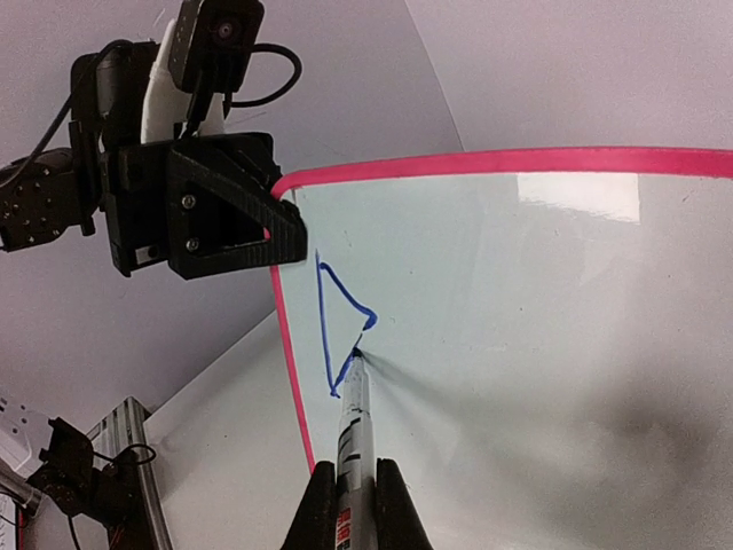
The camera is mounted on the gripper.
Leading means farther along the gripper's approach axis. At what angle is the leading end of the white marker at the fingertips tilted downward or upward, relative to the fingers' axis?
10° downward
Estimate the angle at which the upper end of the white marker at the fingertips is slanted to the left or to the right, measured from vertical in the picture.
0°
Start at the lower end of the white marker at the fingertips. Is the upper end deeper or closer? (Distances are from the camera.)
deeper
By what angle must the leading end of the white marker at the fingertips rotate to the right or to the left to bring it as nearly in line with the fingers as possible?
0°
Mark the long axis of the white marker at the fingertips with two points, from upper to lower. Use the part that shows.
[356, 351] and [355, 549]
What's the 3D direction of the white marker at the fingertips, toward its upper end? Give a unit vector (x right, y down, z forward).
(-0.02, -0.28, 0.96)
